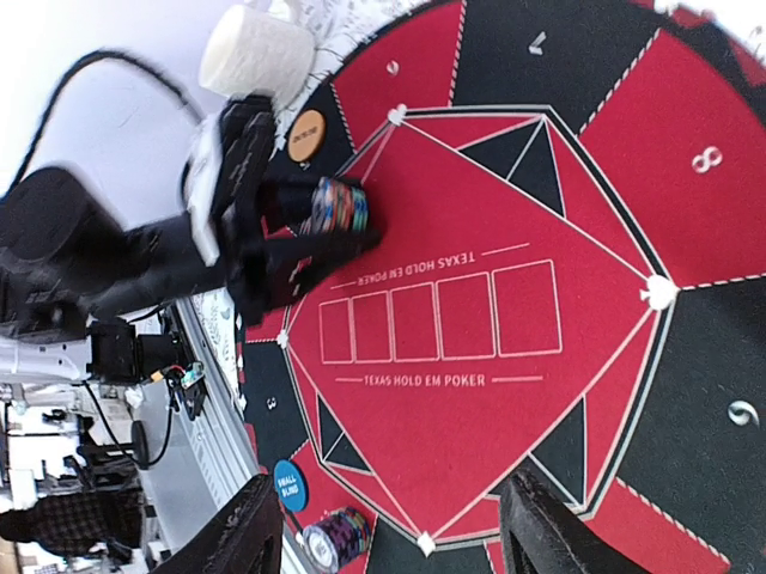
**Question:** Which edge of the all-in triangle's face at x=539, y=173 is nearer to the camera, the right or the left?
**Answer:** The right edge.

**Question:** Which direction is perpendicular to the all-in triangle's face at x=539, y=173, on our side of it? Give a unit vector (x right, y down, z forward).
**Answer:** x=-0.69, y=-0.06, z=-0.72

